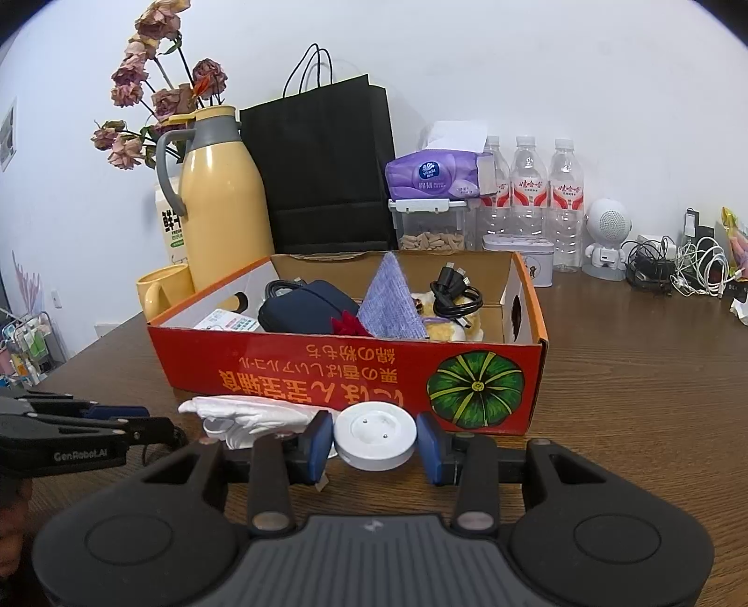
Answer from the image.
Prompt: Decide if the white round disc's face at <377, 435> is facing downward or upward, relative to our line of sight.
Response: up

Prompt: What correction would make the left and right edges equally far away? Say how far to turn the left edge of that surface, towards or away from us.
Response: turn it away from us by 1 degree

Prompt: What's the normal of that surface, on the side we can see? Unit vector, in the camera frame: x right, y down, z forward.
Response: (0.00, -0.89, -0.45)

